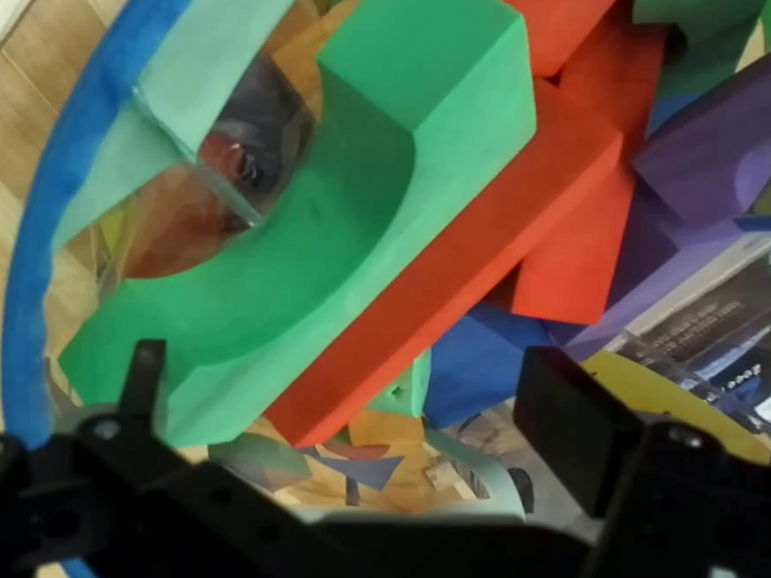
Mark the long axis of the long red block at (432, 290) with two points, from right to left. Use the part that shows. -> (603, 119) and (284, 437)
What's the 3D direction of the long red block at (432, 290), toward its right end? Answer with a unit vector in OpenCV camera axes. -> (0.69, -0.72, -0.08)
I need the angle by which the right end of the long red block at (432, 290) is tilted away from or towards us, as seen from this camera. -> 2 deg towards us.
